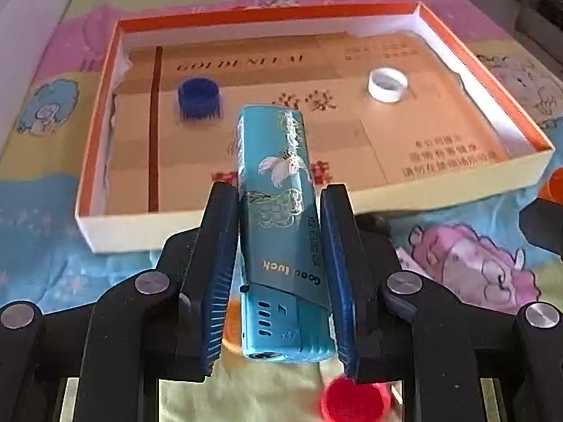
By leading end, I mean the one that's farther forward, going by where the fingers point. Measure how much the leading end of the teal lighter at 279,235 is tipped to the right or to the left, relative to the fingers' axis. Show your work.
Ends: upper 271,104; lower 287,365
Axis, lower to upper (right, down, forward): [-0.06, -0.90, 0.42]
Fingers: [-0.01, -0.53, 0.85]
Result: 4° to the left

